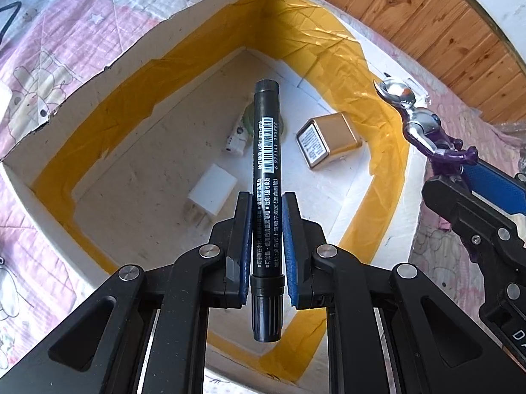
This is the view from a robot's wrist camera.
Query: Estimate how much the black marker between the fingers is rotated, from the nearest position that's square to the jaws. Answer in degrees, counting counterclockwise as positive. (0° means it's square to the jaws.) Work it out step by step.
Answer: Ends: upper column 266, row 79; lower column 267, row 341
Axis, lower to upper (right, down, forward): (0.00, -0.99, 0.15)
Fingers: (-0.01, -0.49, 0.87)
Result: 0
